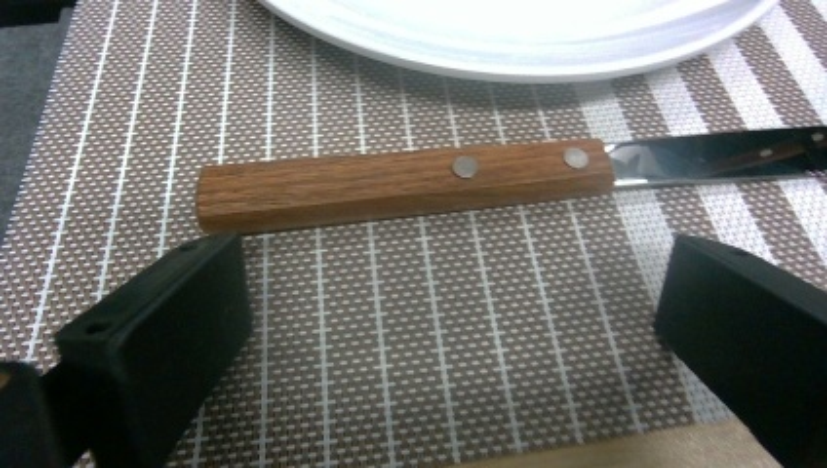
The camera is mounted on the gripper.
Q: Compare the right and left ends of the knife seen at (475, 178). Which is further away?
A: Right
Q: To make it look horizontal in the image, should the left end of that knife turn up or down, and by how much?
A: Turn it 5 degrees up
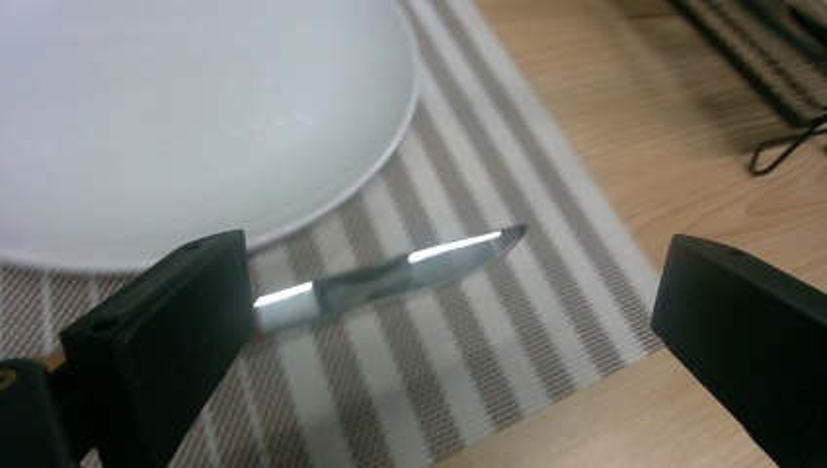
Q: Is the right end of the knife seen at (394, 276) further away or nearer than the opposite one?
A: Further away
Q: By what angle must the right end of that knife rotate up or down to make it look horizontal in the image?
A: Turn it 17 degrees down
